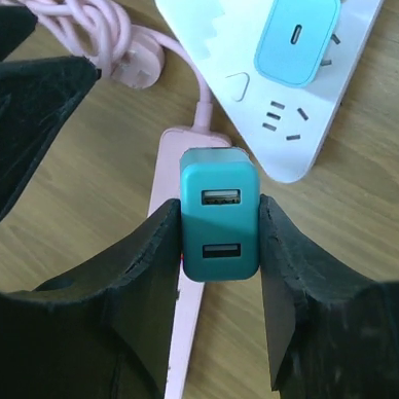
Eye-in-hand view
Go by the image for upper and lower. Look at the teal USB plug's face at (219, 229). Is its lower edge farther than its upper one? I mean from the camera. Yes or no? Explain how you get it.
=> Normal (right, down, forward): x=-0.03, y=0.21, z=-0.98
Result: Yes.
